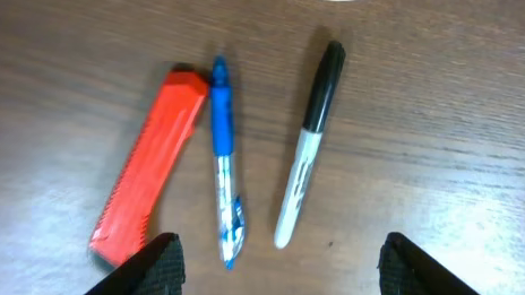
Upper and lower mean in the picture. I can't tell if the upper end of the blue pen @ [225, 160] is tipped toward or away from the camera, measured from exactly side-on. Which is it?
Toward.
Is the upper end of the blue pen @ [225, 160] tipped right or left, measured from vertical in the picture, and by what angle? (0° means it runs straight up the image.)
Left by 4°.
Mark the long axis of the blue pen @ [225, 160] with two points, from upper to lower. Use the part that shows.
[217, 57] and [234, 268]
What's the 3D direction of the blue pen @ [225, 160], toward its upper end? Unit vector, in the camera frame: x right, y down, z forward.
(-0.03, -0.89, -0.45)
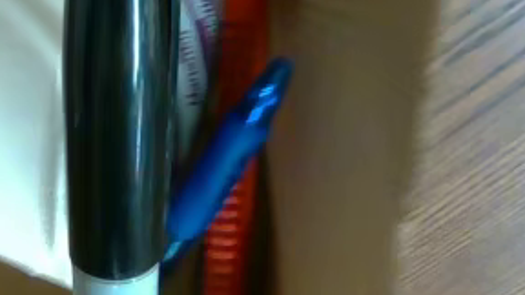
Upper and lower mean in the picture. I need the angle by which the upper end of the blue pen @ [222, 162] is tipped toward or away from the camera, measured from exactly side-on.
Toward by 11°.
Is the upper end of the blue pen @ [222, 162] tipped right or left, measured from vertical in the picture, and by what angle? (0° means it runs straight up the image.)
Right by 31°.
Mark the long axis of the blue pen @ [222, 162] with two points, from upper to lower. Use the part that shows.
[285, 59] and [161, 263]
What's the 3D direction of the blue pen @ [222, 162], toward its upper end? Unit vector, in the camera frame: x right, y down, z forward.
(0.51, -0.85, -0.13)
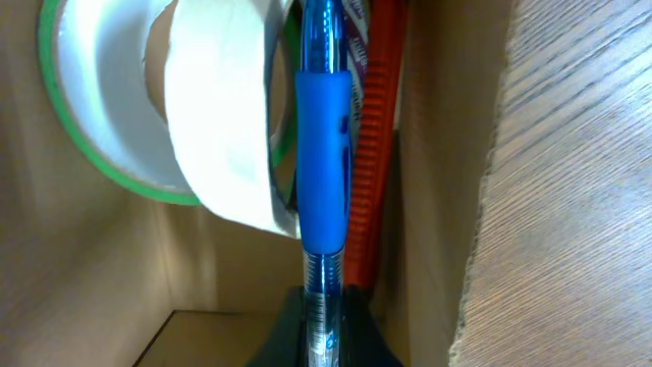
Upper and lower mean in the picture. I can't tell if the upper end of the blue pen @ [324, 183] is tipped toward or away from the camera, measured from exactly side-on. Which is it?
Toward.
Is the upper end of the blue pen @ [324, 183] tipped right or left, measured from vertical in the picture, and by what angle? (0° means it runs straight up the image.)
0°.
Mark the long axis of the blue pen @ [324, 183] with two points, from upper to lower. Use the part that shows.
[325, 0] and [323, 366]
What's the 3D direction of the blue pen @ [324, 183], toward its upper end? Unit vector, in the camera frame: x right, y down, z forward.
(0.01, -0.97, -0.24)
